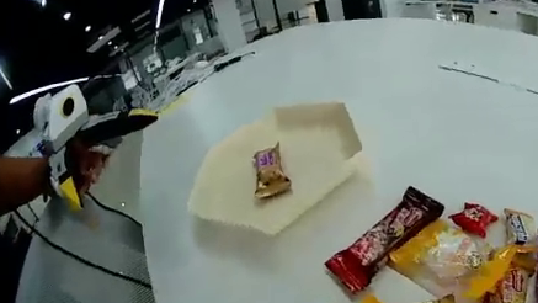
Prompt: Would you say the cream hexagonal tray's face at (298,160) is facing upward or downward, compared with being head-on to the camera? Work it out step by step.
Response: Normal (right, down, forward): x=-0.40, y=-0.78, z=-0.49
Result: up

